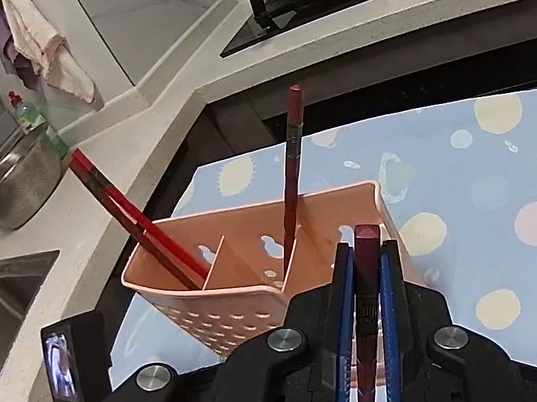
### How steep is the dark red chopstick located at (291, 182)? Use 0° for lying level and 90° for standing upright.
58°

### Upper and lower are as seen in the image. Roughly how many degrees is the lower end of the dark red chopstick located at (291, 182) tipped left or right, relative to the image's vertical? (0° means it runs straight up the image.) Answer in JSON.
{"direction": "left", "degrees": 3}

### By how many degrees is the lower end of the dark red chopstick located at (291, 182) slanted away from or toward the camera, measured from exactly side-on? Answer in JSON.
{"direction": "away", "degrees": 32}

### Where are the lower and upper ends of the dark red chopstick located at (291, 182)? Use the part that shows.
(288, 280) and (298, 85)

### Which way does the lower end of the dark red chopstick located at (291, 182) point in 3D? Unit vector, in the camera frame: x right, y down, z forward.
x=-0.02, y=0.84, z=0.54

